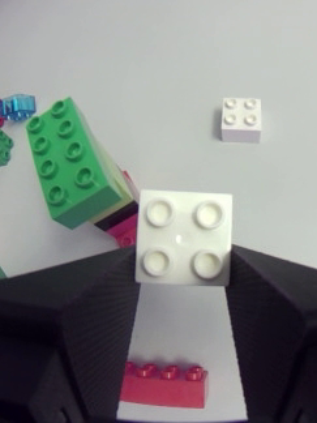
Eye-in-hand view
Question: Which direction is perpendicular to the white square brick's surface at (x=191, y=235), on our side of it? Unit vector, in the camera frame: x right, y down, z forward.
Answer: [0.01, -0.04, -1.00]

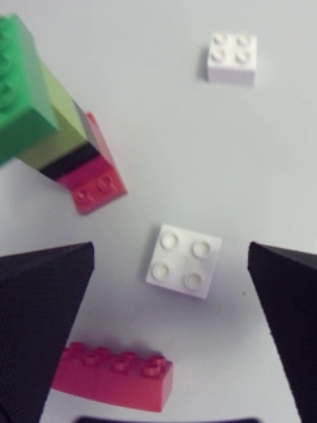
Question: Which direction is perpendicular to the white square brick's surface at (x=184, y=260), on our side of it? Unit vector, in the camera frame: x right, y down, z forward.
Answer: [-0.23, -0.06, -0.97]

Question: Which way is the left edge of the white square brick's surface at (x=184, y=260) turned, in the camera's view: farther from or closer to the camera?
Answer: farther

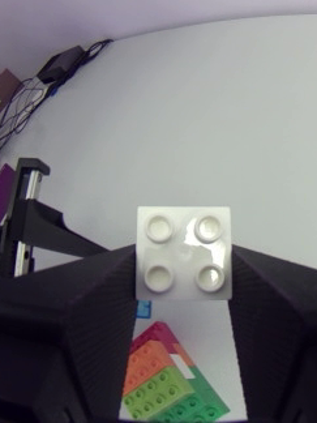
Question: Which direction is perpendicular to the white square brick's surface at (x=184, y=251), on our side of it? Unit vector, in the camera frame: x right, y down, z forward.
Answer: [-0.06, -0.18, -0.98]

